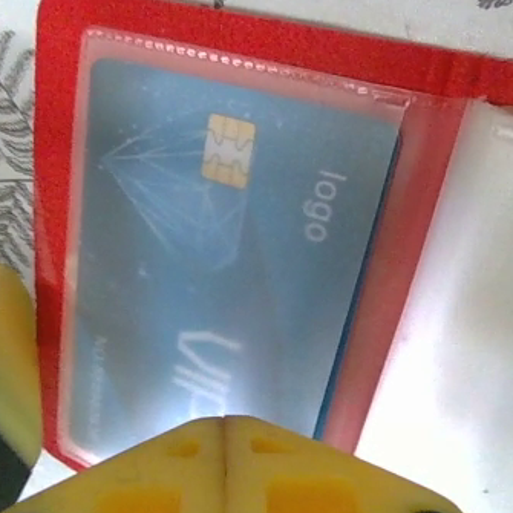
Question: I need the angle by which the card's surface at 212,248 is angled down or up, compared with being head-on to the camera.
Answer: 16 degrees down.

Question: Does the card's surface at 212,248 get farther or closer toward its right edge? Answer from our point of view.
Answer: Closer.

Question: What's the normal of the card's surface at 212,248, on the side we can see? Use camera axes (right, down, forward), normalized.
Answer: x=-0.43, y=0.25, z=-0.87

